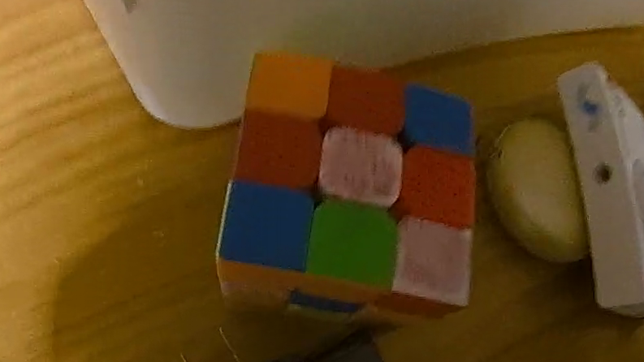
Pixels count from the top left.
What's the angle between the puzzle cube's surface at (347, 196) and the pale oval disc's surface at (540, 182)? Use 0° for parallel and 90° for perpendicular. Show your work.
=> Normal (right, down, forward): x=0.20, y=-0.38, z=-0.91
Other normal: x=0.01, y=-0.39, z=-0.92
Result: 11°
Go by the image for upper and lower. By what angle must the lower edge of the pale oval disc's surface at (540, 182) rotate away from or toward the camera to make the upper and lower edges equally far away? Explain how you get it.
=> Normal (right, down, forward): x=0.01, y=-0.39, z=-0.92
Result: turn it away from the camera by 25°
